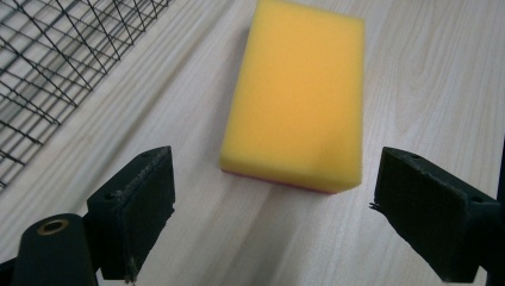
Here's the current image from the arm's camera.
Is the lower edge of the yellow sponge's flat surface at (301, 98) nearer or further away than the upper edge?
nearer

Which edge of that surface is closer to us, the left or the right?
left

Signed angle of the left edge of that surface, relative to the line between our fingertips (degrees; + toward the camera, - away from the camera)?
6

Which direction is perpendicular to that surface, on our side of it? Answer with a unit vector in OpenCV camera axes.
[0.11, -0.31, -0.94]

